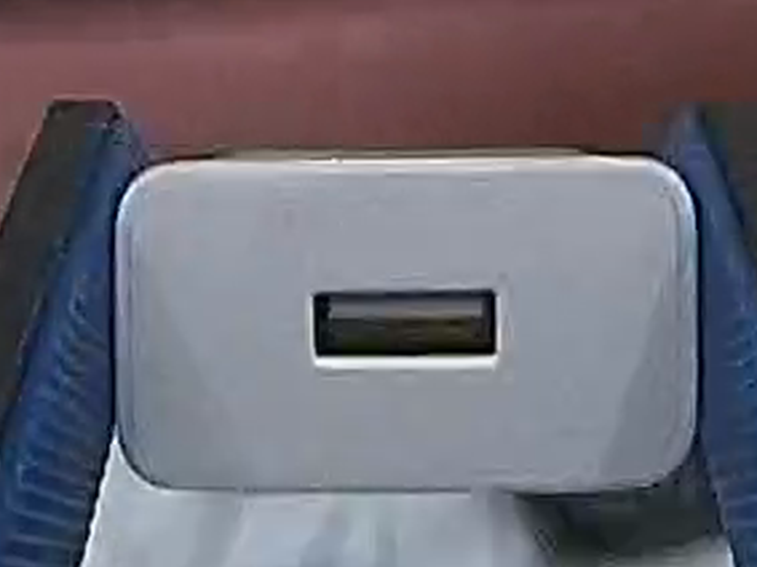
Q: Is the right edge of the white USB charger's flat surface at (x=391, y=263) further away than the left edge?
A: Nope.
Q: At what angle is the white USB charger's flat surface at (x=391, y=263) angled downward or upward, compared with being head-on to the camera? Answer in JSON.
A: {"direction": "down", "degrees": 8}
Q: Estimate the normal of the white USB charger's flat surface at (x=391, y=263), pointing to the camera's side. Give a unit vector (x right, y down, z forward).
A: [-0.19, 0.15, -0.97]
